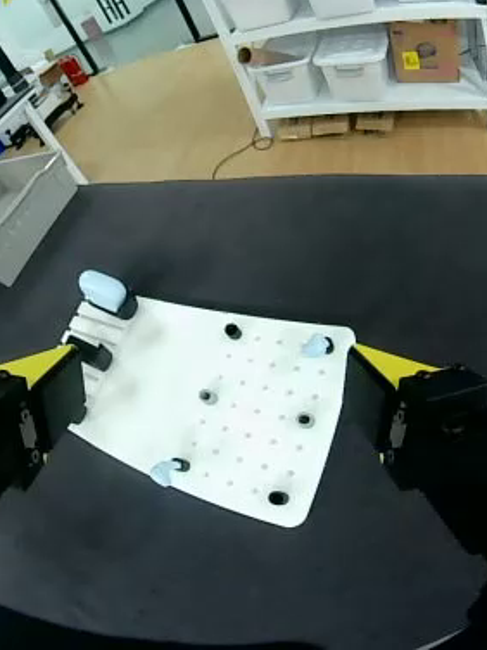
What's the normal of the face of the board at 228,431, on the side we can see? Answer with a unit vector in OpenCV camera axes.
(-0.33, -0.44, -0.83)
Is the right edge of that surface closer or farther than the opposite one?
Closer
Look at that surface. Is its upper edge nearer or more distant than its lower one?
More distant
